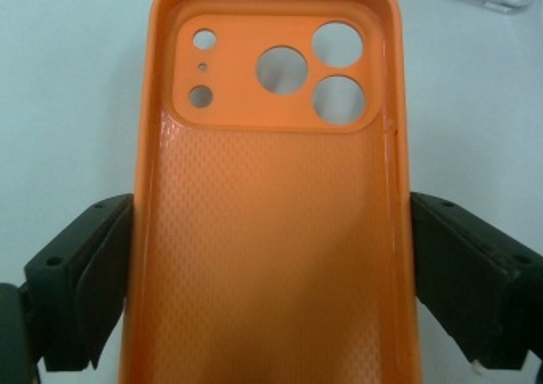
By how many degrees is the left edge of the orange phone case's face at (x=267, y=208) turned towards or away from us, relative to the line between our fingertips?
Away by 1 degree.
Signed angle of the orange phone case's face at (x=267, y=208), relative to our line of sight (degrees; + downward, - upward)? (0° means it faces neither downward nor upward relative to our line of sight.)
-8
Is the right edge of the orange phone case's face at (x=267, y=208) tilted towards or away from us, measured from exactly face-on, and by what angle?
Away by 4 degrees.
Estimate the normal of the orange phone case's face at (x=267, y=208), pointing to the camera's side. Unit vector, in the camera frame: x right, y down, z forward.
x=0.08, y=-0.18, z=-0.98
